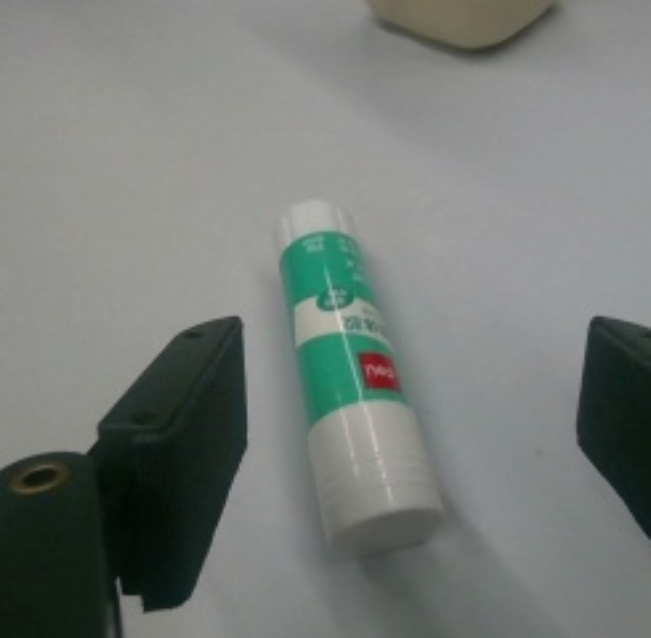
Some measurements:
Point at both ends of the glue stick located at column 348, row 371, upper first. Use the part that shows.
column 309, row 201 and column 388, row 549

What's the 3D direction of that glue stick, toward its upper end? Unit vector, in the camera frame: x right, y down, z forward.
x=-0.17, y=-0.79, z=0.59

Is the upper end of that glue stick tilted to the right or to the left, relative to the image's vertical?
left

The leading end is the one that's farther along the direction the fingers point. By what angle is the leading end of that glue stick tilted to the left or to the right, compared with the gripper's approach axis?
left by 14 degrees

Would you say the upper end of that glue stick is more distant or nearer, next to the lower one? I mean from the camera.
more distant

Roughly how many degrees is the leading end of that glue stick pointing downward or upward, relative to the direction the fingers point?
up by 35 degrees

